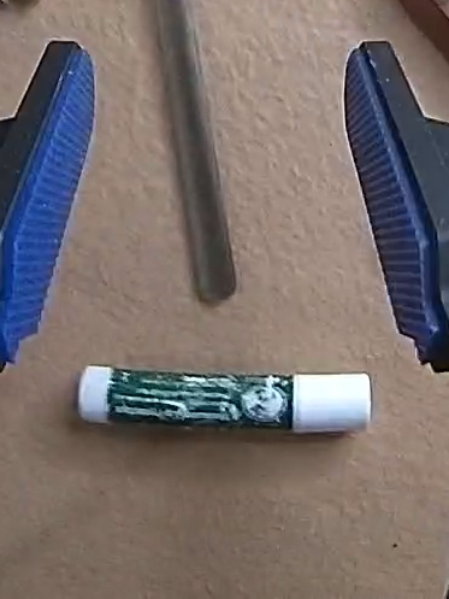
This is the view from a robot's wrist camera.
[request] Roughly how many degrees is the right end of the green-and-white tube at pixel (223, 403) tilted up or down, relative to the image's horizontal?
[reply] Down by 3 degrees.
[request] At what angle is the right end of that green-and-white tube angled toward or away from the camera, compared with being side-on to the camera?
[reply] Toward by 3 degrees.
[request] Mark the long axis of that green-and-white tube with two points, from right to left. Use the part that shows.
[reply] (372, 404) and (75, 389)
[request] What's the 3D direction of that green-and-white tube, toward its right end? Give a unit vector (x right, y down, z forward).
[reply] (1.00, 0.05, -0.06)
